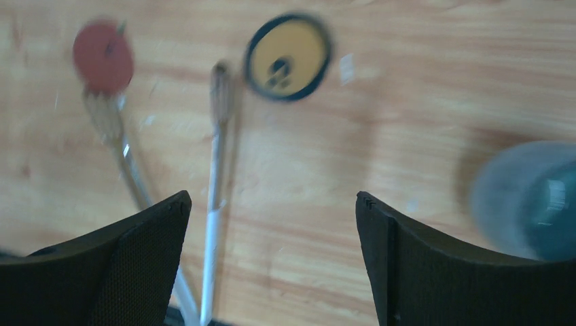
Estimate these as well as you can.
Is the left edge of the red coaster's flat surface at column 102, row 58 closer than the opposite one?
No.
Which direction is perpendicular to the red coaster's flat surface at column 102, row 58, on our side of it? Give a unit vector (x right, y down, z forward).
x=-0.21, y=0.10, z=-0.97
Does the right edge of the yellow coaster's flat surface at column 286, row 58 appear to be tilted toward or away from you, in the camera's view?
Toward.
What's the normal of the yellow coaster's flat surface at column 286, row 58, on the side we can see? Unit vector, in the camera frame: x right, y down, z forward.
x=-0.21, y=0.10, z=-0.97
